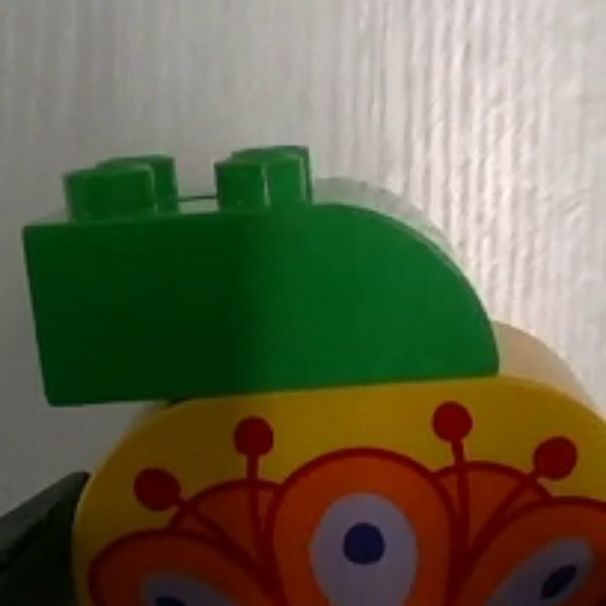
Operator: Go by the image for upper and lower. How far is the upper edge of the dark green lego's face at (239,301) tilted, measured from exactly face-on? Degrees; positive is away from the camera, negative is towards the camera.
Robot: -7
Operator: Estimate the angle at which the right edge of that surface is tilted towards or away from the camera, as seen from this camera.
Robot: 7° towards
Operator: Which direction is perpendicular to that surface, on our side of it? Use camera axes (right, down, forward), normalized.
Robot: x=-0.07, y=0.13, z=-0.99
